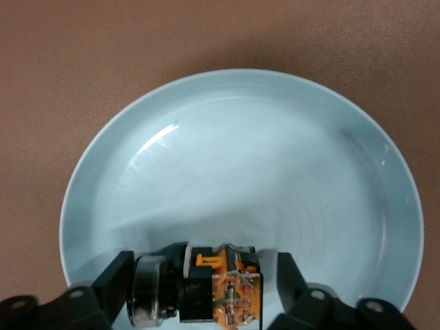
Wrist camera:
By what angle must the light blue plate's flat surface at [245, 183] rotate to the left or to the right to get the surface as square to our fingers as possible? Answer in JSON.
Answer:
{"turn": "right", "degrees": 1}
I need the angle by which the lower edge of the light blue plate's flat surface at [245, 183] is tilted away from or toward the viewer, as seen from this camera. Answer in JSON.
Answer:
{"direction": "away", "degrees": 18}
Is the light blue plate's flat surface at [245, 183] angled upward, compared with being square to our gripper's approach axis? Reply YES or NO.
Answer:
NO
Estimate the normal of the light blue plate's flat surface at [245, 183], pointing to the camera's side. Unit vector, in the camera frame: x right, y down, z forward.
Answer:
(-0.02, 0.25, -0.97)
